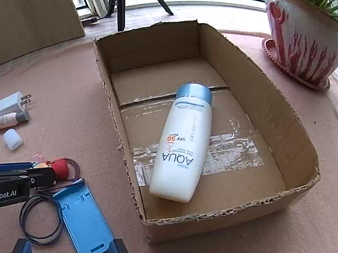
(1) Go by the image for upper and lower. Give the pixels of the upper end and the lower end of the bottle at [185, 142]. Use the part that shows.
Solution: [198, 83] and [167, 200]
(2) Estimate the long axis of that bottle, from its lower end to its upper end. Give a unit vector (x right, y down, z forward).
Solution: [0.25, -0.72, 0.64]
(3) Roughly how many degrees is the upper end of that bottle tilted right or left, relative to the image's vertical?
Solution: 15° right
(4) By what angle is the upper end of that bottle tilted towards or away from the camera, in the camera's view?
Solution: 41° away from the camera
